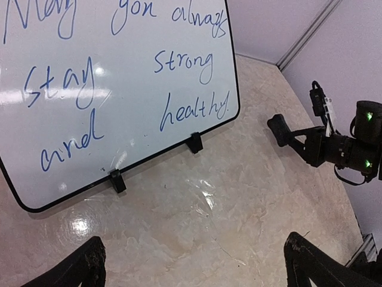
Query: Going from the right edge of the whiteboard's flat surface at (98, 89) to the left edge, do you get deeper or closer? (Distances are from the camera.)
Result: Closer
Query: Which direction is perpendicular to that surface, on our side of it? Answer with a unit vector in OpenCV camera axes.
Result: [0.66, 0.19, -0.73]
